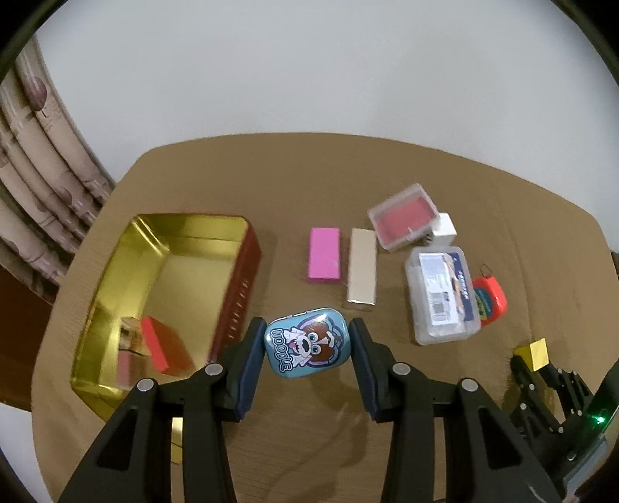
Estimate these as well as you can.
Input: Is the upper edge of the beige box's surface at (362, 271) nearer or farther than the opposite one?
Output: farther
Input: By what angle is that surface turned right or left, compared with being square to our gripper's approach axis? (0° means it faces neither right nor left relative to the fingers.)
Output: 4° left
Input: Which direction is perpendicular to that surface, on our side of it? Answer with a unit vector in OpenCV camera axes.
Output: [-0.03, -0.51, -0.86]
